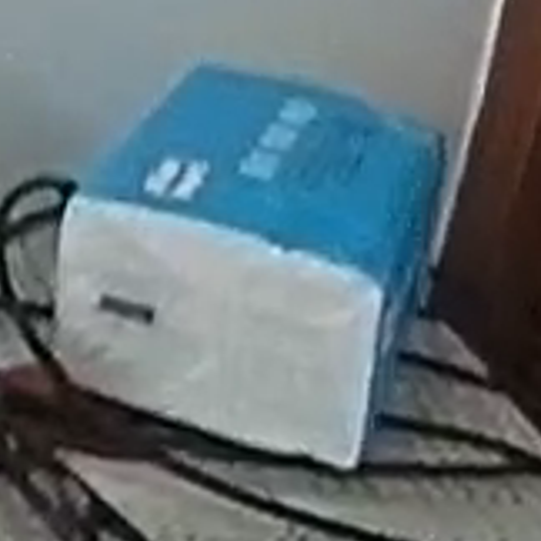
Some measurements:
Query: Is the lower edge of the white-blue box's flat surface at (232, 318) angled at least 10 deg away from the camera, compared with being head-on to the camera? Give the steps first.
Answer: Normal (right, down, forward): (-0.19, 0.29, -0.94)
Result: Yes
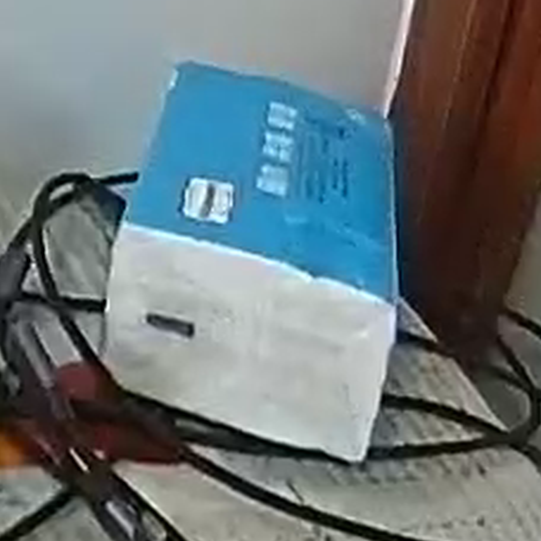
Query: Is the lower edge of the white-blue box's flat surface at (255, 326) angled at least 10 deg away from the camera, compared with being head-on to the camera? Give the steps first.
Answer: Normal (right, down, forward): (-0.08, 0.40, -0.91)
Result: Yes
